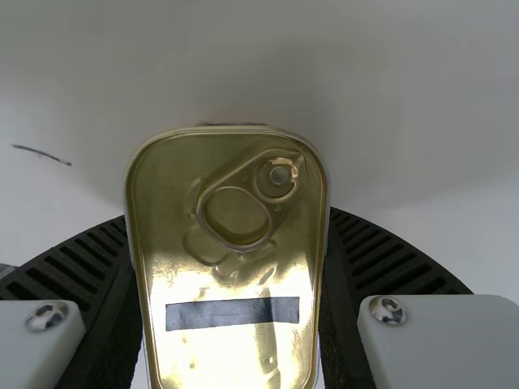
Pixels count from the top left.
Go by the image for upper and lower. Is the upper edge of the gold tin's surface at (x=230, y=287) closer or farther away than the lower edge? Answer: closer
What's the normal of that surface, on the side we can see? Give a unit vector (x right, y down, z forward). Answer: x=0.07, y=0.20, z=-0.98
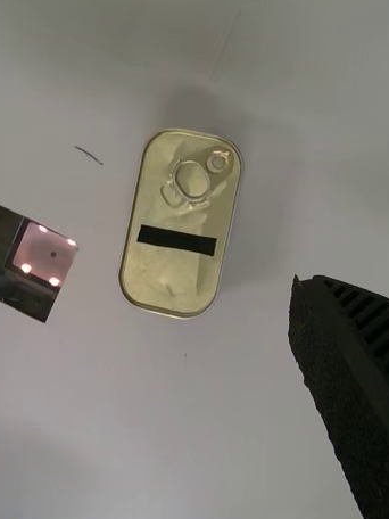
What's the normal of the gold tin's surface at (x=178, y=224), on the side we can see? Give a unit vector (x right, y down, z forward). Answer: x=-0.01, y=0.04, z=-1.00
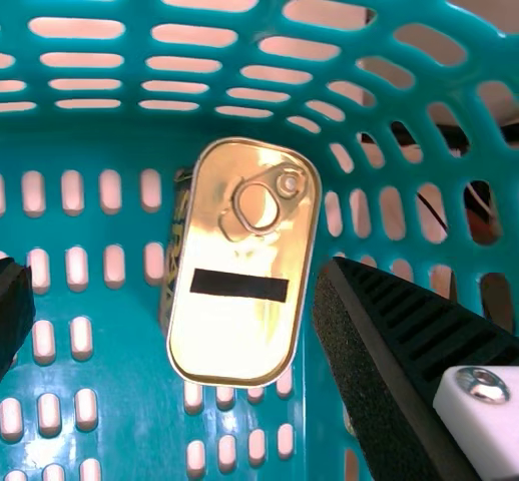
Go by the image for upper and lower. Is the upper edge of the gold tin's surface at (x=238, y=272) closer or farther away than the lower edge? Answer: closer
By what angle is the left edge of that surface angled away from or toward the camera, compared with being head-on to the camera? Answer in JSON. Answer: {"direction": "toward", "degrees": 18}
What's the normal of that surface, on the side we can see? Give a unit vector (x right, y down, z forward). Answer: x=0.36, y=0.08, z=-0.93
